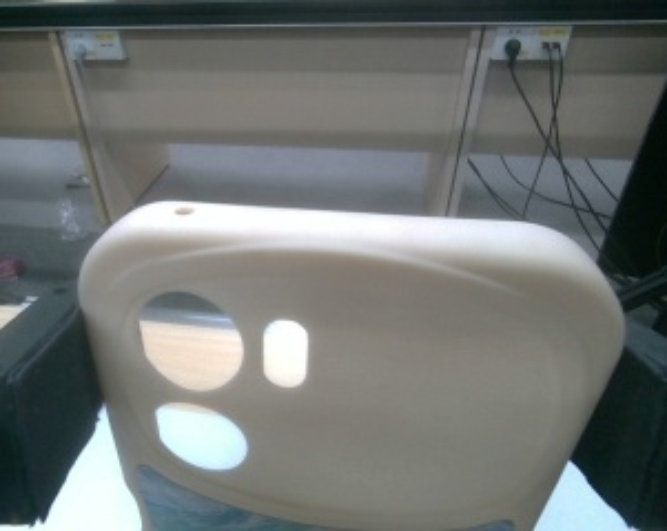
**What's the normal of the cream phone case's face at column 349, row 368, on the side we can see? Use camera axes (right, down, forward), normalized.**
[-0.04, 0.37, -0.93]

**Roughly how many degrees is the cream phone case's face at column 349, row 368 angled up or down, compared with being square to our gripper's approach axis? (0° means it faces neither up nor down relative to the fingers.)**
Down by 4°

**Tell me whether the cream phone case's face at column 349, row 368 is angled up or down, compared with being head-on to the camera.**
Down

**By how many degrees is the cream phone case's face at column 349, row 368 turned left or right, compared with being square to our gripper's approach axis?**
Left by 10°

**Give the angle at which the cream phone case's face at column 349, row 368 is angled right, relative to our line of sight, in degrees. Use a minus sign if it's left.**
-2

